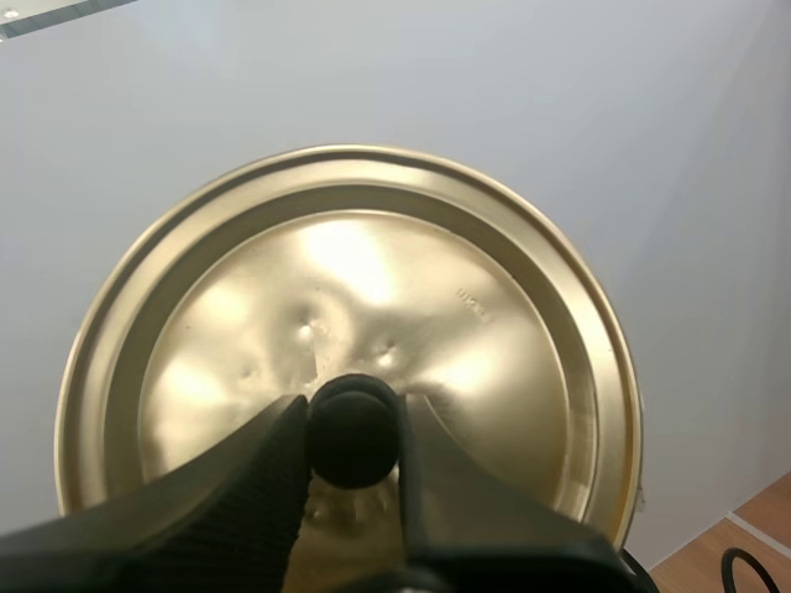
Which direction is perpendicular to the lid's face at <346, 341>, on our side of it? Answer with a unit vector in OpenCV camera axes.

(-0.03, -0.08, -1.00)

